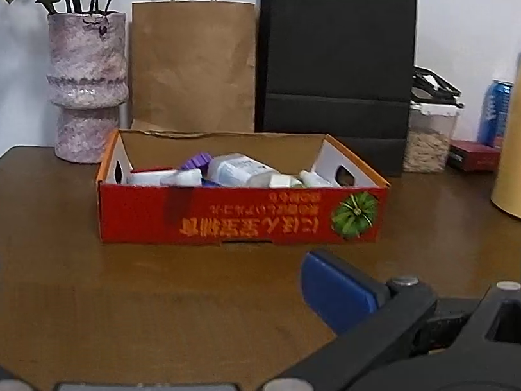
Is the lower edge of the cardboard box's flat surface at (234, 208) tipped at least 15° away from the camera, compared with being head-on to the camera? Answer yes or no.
Yes

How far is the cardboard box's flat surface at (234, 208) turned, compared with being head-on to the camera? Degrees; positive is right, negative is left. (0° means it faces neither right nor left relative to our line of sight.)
10

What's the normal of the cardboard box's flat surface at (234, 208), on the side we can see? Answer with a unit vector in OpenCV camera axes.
[0.20, 0.43, -0.88]

